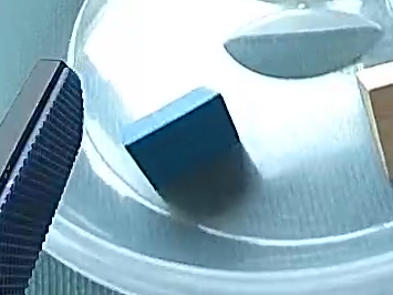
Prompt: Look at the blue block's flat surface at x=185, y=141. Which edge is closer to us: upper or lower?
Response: the upper edge

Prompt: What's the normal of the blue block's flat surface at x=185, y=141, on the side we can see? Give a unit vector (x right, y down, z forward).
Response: (0.43, 0.69, -0.58)

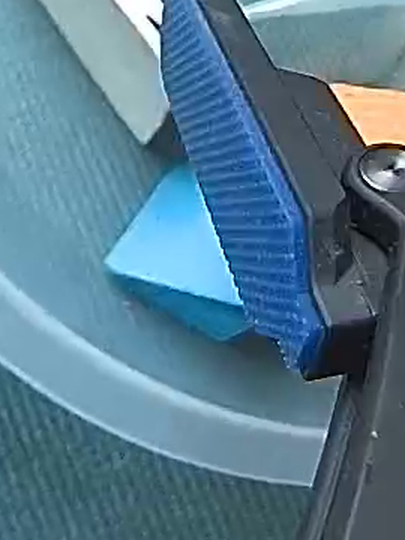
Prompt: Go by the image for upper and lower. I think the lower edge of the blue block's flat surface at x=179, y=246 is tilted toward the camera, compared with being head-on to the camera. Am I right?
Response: yes

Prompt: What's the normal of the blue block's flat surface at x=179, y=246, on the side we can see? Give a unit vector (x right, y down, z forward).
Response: (-0.28, -0.58, -0.76)

